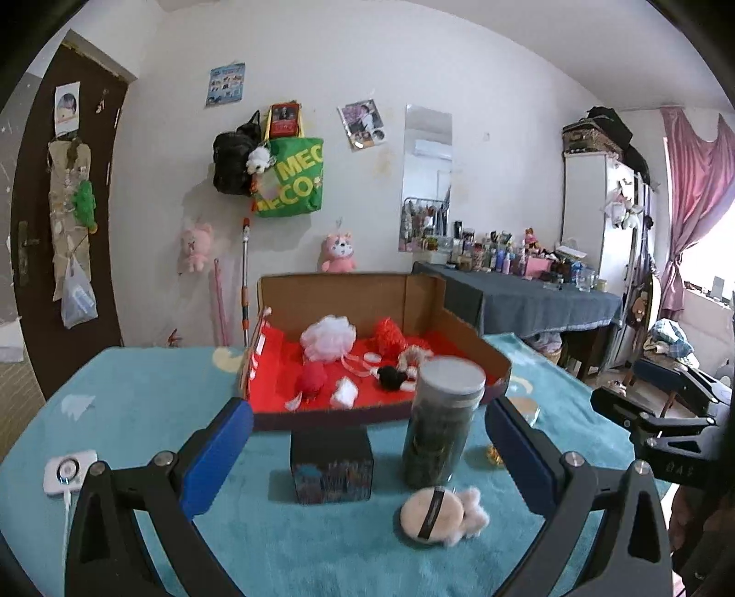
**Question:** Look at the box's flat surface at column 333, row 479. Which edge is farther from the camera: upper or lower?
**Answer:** Lower

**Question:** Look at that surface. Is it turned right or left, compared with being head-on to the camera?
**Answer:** Right

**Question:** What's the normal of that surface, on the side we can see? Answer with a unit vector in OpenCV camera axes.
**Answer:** x=0.19, y=0.26, z=-0.95

